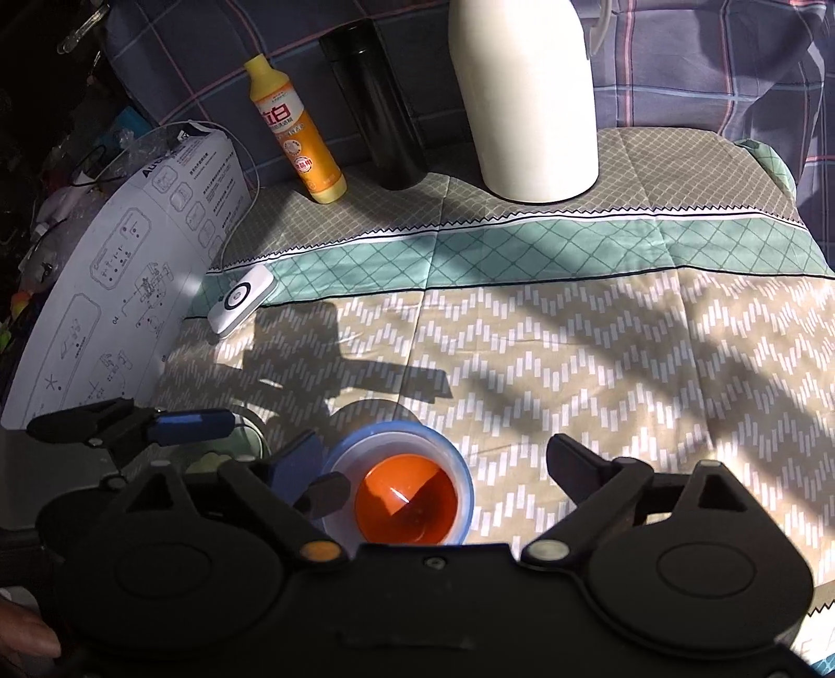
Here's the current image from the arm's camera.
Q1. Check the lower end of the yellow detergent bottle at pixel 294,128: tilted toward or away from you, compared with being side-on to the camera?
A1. Away.

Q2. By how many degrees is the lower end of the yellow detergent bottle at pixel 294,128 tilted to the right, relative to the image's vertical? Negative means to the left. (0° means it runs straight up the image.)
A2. 28

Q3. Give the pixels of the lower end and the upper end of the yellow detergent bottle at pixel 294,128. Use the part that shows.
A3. 333,201 and 255,56

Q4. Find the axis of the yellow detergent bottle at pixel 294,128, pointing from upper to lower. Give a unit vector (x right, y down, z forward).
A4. x=0.32, y=0.58, z=0.75

